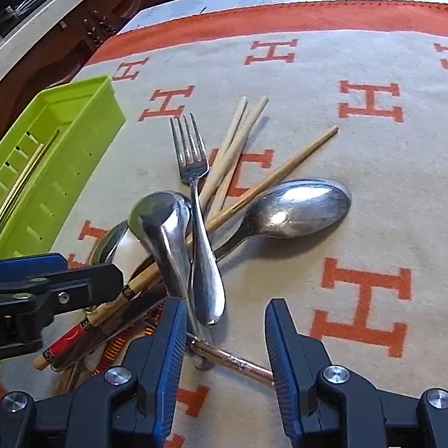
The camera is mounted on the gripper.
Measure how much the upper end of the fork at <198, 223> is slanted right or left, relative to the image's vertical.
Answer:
Left by 7 degrees.
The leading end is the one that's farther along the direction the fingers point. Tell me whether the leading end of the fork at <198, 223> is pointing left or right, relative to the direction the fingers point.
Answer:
Left.
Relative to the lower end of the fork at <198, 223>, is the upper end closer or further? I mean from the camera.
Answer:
Further.
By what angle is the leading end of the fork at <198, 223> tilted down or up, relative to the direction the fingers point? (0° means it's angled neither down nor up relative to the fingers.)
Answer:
Up by 31 degrees.
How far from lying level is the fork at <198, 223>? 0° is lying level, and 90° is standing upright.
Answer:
8 degrees.
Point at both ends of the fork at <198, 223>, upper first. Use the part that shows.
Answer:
<185, 114> and <212, 332>
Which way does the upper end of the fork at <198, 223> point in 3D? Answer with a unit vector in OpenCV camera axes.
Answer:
x=-0.14, y=-0.71, z=0.69
